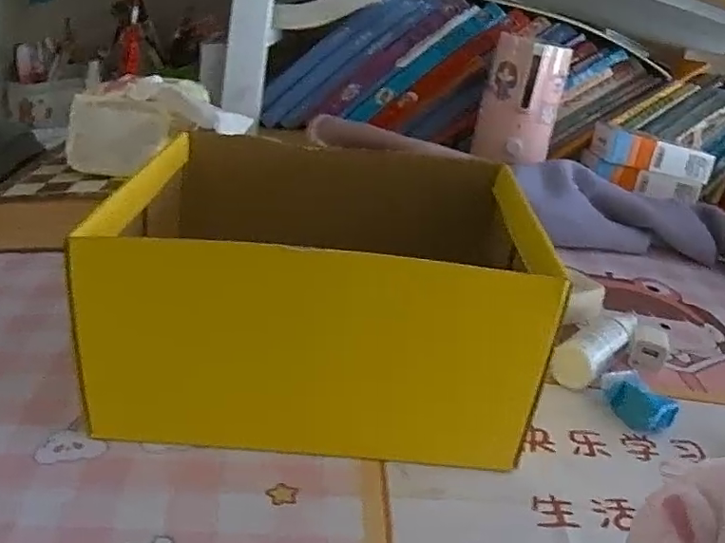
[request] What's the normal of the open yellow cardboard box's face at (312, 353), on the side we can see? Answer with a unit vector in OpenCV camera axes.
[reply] [-0.02, 0.42, -0.91]
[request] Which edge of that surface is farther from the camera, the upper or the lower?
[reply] Lower
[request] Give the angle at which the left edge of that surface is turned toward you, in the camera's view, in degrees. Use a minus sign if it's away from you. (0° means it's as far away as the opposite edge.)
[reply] -5
